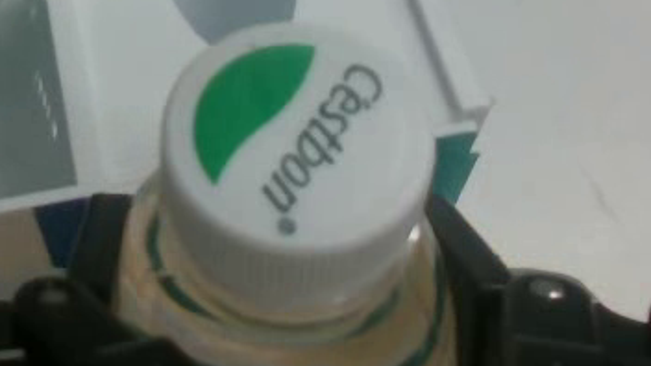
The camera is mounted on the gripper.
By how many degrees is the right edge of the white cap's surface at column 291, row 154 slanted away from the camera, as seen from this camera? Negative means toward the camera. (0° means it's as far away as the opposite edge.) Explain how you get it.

Normal (right, down, forward): [0.10, -0.45, -0.89]
Result: 5

